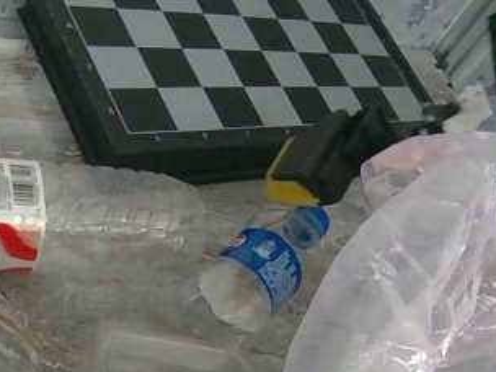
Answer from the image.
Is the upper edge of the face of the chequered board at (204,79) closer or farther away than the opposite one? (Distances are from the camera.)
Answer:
Farther away
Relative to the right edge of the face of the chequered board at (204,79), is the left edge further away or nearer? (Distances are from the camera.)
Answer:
Nearer
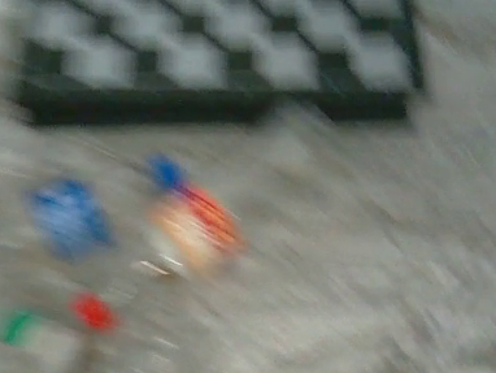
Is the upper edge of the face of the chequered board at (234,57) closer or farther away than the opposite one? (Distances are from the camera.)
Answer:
Farther away
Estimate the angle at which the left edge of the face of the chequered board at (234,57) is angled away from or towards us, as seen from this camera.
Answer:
Towards us by 3 degrees
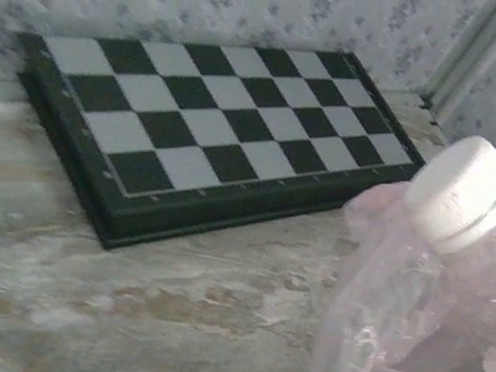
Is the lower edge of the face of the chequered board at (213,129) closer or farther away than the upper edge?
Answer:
Closer
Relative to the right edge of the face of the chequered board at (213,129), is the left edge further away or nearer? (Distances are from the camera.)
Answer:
Nearer
